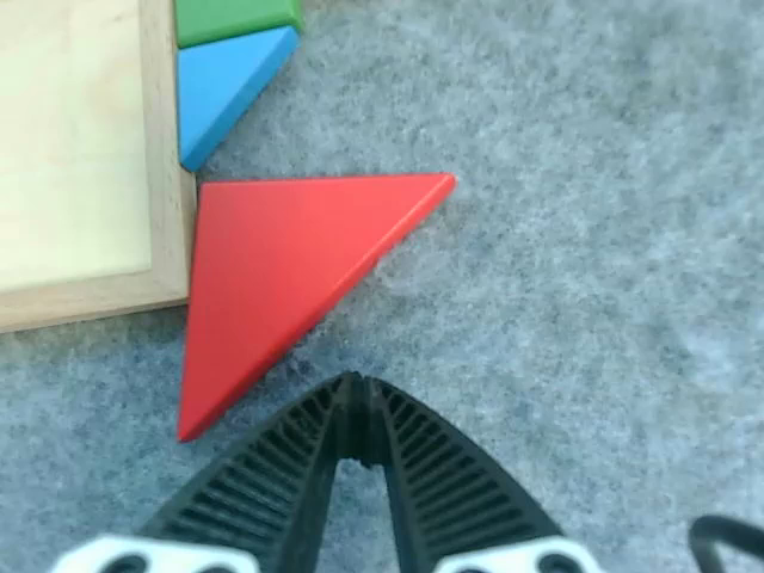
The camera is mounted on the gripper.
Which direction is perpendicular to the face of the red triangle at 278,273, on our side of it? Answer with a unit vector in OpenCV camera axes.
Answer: [-0.21, -0.17, -0.96]
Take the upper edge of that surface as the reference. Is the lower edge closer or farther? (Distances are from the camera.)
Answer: closer
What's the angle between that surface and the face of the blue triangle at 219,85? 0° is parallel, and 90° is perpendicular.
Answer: 2°
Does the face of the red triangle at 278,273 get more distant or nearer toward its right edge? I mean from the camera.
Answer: nearer
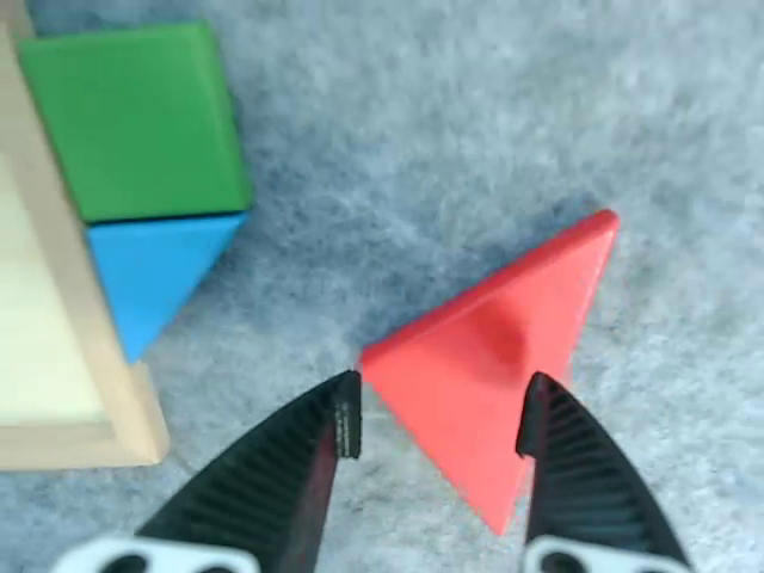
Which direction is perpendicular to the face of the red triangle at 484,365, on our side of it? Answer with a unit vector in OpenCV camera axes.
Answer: [-0.05, 0.43, -0.90]
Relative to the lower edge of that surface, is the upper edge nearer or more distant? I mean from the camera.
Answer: nearer
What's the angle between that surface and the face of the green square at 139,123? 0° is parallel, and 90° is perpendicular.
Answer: 1°
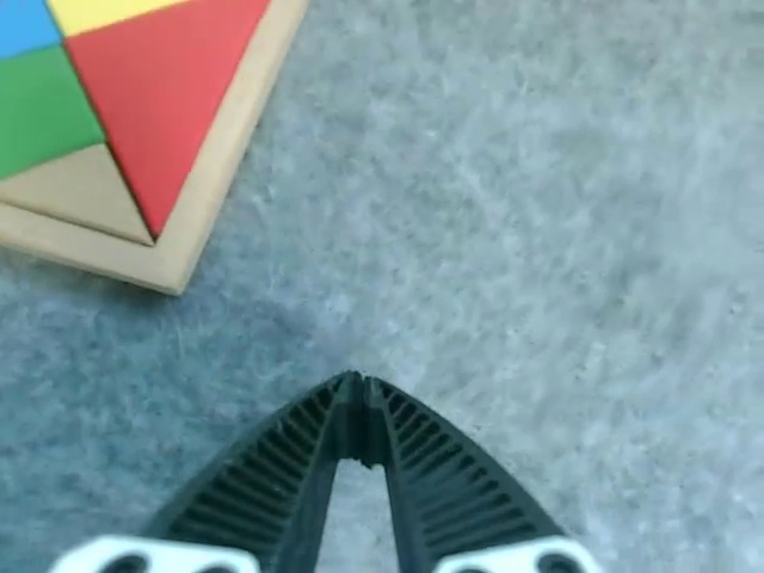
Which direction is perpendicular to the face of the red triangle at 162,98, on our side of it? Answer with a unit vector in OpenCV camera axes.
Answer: [0.14, -0.28, -0.95]
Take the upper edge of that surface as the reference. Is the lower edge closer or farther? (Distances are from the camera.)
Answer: closer
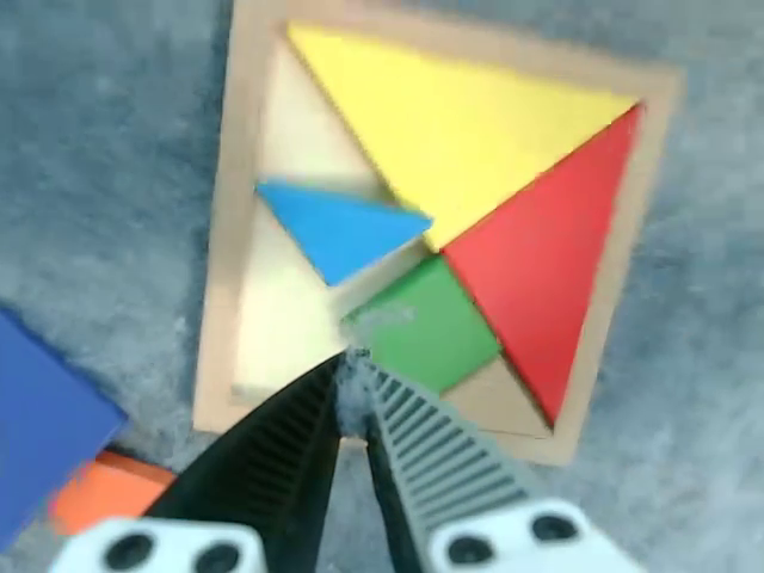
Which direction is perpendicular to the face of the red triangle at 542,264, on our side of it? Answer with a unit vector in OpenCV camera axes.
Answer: [0.11, 0.24, -0.97]
